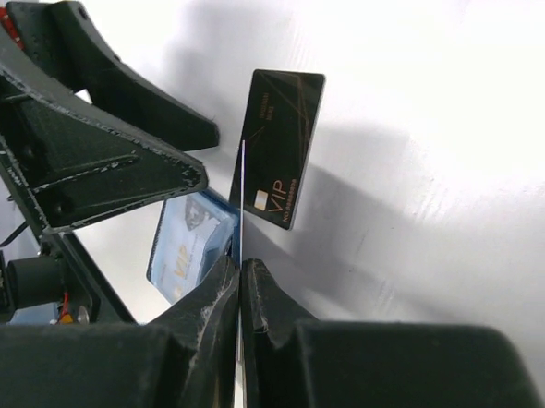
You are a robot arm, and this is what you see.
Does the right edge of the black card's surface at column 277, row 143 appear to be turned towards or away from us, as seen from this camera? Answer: towards
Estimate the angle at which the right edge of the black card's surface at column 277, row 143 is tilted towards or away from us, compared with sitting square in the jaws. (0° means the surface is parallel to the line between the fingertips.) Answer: 44° towards
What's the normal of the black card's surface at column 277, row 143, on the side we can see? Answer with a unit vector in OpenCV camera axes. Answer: x=-0.64, y=0.05, z=-0.77
